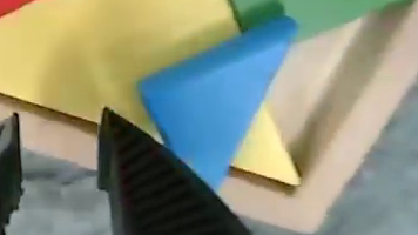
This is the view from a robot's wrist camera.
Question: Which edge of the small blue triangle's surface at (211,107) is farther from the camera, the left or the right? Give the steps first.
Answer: Normal (right, down, forward): x=0.15, y=0.44, z=-0.88
Result: the right edge

